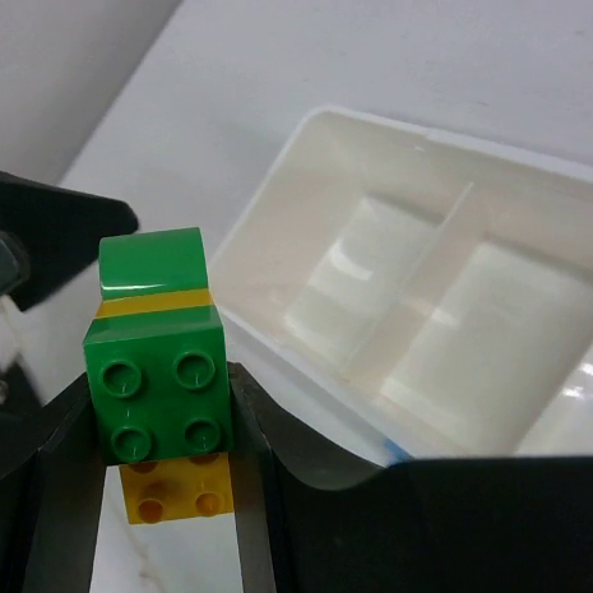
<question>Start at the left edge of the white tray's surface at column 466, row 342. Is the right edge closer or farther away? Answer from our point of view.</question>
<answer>Closer</answer>
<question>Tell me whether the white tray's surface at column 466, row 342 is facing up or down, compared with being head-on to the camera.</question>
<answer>Up</answer>
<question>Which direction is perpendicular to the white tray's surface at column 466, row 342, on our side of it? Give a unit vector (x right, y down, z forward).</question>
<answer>(-0.44, -0.31, -0.84)</answer>
